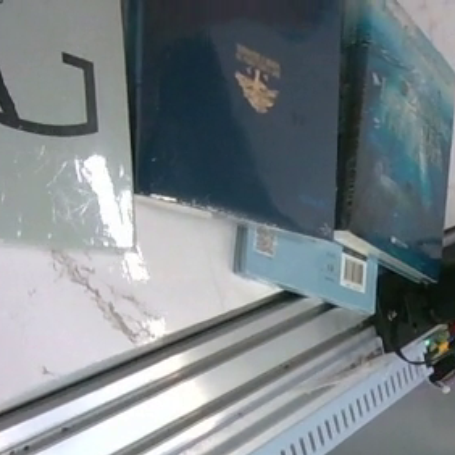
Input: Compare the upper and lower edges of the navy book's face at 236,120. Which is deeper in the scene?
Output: The upper edge.
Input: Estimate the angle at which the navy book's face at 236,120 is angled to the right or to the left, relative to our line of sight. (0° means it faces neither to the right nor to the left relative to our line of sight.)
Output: 35 degrees to the right.
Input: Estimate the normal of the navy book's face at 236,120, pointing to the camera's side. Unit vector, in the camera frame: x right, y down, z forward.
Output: [0.53, -0.15, -0.84]
